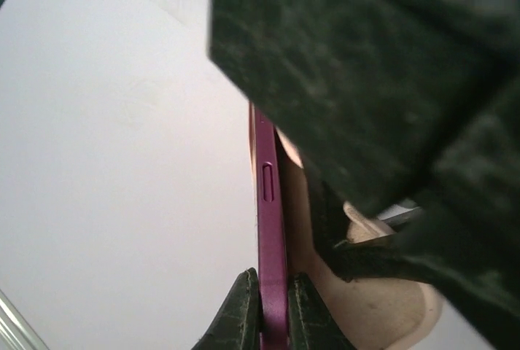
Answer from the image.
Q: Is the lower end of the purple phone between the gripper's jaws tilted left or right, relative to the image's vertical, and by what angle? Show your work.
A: Ends: lower (277, 349); upper (264, 106)
Result: right by 3°
